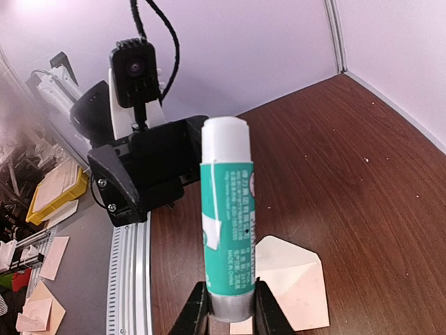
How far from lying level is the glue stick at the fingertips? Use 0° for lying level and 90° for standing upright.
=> 39 deg.
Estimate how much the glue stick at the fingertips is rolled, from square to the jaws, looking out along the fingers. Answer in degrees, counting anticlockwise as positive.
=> 0
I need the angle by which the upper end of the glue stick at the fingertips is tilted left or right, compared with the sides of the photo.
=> 1 deg left.
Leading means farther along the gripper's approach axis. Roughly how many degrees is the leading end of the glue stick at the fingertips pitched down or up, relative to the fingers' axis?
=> 63 deg up.
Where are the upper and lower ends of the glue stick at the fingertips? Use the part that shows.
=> 226,116 and 230,322
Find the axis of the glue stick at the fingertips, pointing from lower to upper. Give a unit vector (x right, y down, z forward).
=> [-0.02, -1.00, 0.05]
